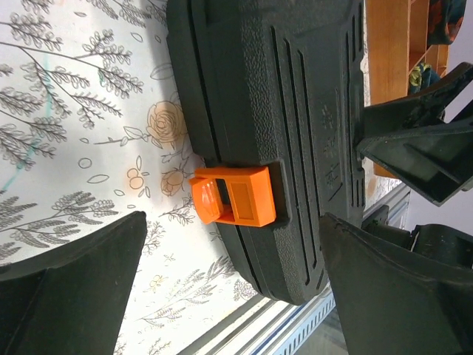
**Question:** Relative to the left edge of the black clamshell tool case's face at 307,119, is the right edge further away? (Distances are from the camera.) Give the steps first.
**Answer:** Normal (right, down, forward): [0.73, 0.17, -0.66]
Result: Yes.

